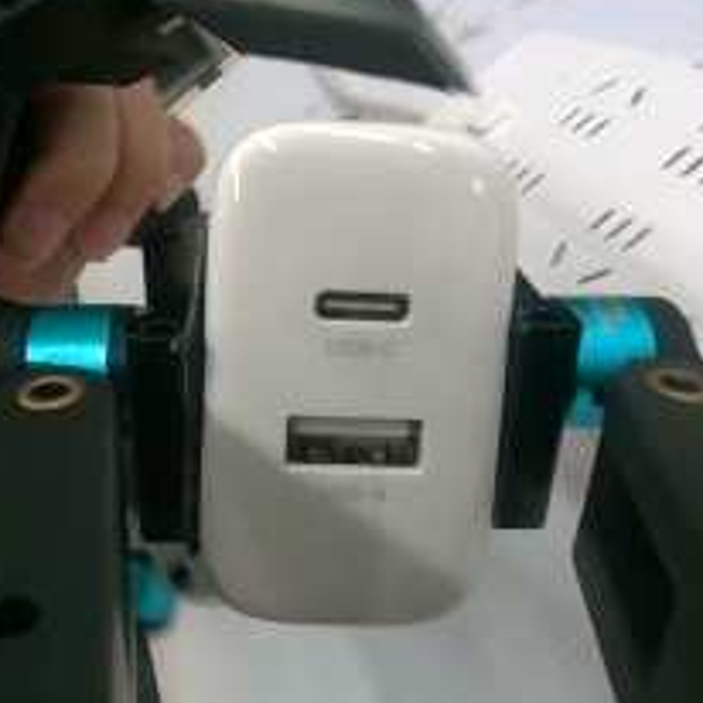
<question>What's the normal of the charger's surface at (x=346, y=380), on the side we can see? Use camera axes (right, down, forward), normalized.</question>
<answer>[0.08, 0.18, -0.98]</answer>
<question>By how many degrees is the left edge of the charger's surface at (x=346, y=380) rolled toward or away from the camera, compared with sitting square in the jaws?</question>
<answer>2 degrees away from the camera.</answer>
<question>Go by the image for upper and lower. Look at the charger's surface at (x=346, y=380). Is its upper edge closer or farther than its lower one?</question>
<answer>Closer.</answer>
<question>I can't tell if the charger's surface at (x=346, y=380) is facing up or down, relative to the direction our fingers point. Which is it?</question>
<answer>Up.</answer>
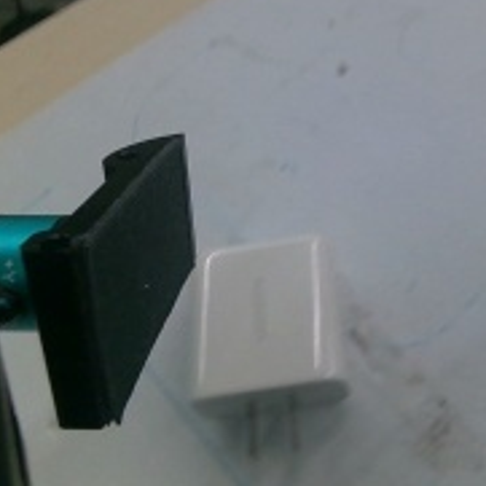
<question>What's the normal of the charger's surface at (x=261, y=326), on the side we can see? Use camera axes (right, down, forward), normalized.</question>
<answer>[-0.26, -0.55, -0.79]</answer>
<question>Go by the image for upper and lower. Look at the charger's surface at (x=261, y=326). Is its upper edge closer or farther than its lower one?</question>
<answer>Farther.</answer>
